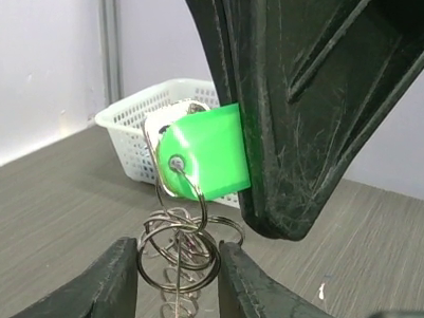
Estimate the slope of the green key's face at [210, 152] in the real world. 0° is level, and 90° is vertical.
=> 58 degrees
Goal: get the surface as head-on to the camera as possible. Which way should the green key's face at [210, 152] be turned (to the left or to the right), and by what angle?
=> turn it to the left by 29 degrees
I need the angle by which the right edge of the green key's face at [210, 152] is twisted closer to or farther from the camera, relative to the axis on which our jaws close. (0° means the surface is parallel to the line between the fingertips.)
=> farther from the camera by 25 degrees
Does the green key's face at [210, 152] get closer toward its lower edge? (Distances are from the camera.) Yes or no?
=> yes
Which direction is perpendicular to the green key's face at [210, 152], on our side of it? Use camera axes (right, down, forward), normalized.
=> (0.48, -0.16, -0.86)
